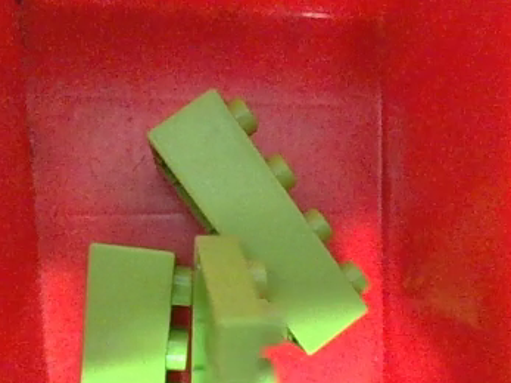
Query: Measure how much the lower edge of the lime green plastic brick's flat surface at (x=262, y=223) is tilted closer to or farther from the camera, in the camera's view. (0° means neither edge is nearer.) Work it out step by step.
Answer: Normal (right, down, forward): (0.09, -0.16, -0.98)
Result: closer by 6 degrees
